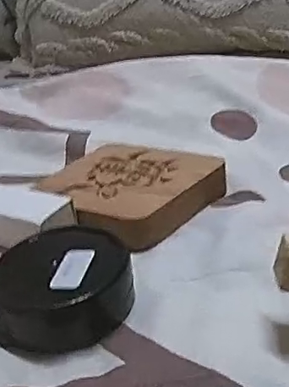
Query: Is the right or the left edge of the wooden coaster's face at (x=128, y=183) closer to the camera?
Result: Right
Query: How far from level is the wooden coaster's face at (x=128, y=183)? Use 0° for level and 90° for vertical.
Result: 3°
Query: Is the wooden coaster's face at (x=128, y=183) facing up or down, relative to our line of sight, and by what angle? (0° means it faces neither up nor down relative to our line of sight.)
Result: 66° up
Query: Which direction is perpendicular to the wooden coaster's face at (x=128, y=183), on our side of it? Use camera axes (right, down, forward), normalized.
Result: [-0.14, -0.89, -0.43]
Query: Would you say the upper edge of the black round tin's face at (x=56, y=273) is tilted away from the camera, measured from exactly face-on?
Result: Yes
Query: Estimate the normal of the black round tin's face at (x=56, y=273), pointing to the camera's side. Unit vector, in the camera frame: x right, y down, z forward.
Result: [-0.06, -0.88, -0.47]
